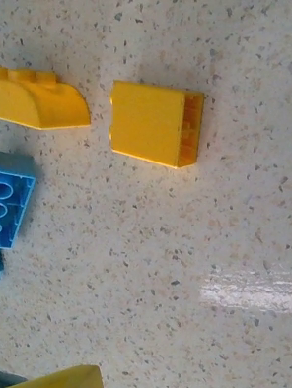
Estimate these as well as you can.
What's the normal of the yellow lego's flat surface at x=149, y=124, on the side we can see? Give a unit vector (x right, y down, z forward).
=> x=-0.64, y=0.19, z=-0.75
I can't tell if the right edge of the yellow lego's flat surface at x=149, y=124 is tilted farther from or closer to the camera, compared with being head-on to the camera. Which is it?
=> Closer.
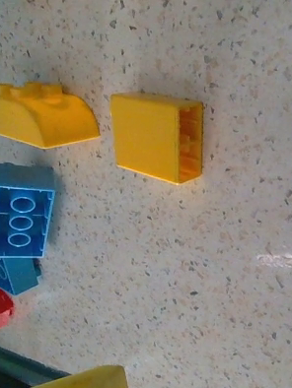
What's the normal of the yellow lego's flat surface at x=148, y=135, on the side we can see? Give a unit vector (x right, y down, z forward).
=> x=-0.72, y=0.27, z=-0.64
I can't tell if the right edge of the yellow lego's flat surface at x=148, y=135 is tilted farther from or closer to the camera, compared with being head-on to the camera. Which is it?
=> Closer.
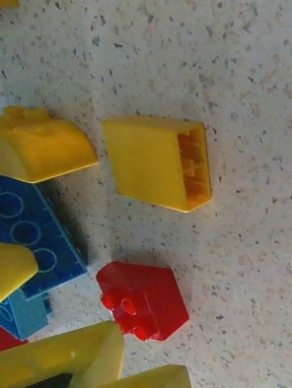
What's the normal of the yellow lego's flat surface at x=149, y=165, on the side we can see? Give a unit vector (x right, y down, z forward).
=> x=-0.73, y=0.34, z=-0.60
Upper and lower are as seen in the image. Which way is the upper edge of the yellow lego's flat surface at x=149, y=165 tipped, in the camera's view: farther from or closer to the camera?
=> Closer.
